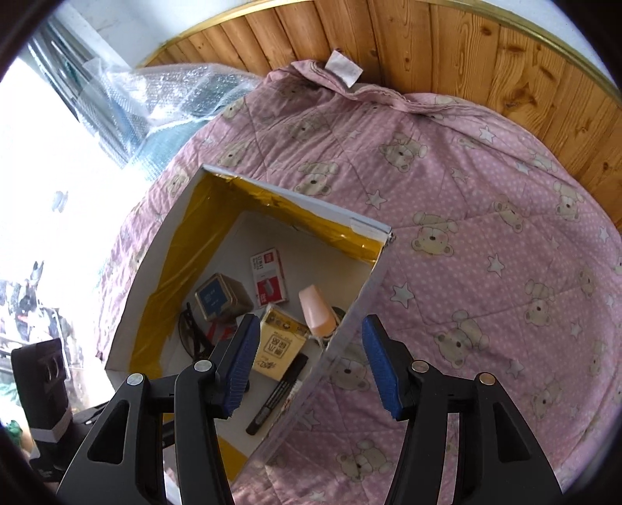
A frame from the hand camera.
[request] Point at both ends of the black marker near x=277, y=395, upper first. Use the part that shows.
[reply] x=305, y=355 and x=248, y=434
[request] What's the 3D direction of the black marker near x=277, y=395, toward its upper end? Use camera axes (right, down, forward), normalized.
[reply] (0.53, -0.84, 0.15)
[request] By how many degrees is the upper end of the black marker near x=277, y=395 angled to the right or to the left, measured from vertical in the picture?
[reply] 36 degrees right.
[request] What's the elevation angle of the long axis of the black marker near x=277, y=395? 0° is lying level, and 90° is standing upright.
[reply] 0 degrees.
